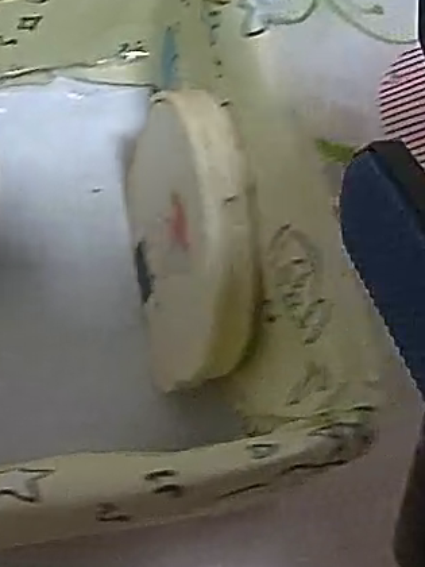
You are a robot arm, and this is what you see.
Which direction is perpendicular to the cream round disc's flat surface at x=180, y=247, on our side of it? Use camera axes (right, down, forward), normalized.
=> [-0.94, 0.15, -0.30]
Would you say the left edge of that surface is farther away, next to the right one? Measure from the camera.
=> yes
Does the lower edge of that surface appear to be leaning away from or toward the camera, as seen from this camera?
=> away from the camera
